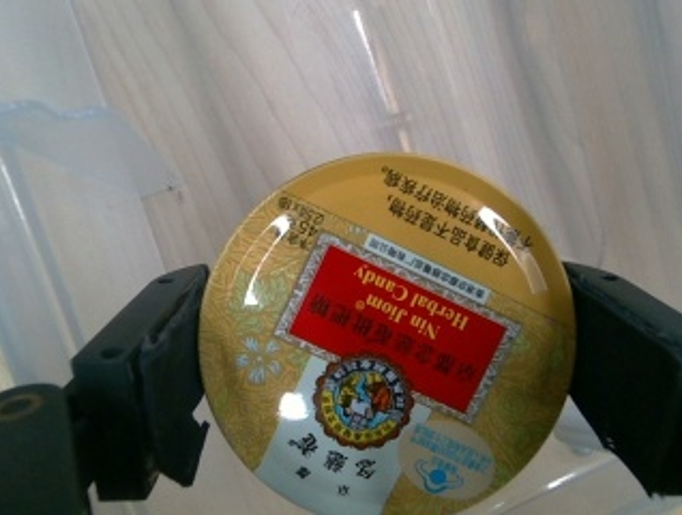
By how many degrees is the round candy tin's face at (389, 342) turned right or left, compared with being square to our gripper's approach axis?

0 degrees

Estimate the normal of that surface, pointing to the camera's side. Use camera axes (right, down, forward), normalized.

(0.01, 0.05, -1.00)

